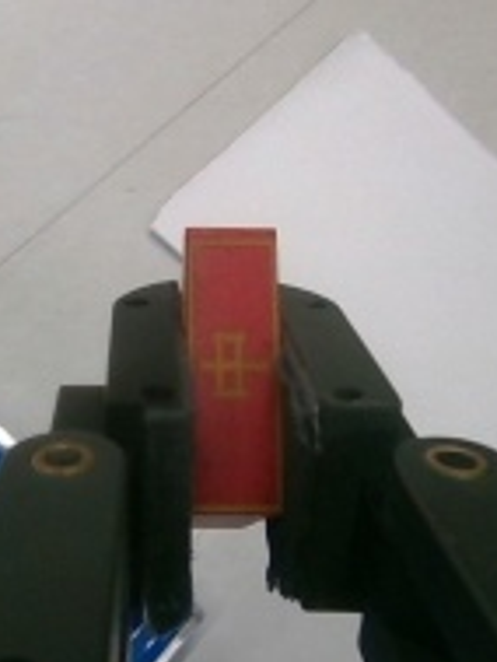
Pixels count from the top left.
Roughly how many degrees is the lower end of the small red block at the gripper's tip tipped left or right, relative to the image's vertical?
4° right
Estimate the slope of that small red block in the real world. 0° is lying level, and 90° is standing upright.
12°
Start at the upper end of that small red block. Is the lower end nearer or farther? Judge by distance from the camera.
Nearer
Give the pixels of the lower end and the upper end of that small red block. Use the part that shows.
<245, 520> and <223, 227>
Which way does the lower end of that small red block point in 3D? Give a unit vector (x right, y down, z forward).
[0.08, 0.98, -0.20]
